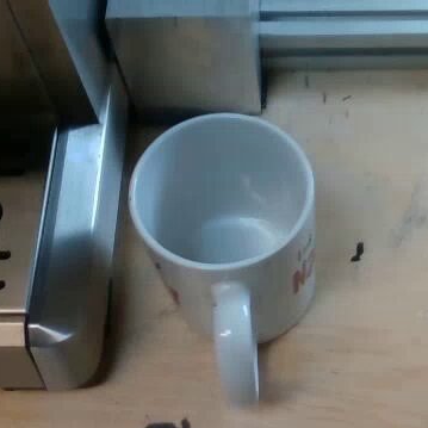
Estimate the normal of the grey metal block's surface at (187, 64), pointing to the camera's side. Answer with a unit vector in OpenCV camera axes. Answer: x=-0.05, y=0.84, z=-0.54
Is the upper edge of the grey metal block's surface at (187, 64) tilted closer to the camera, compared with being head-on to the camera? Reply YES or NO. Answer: YES
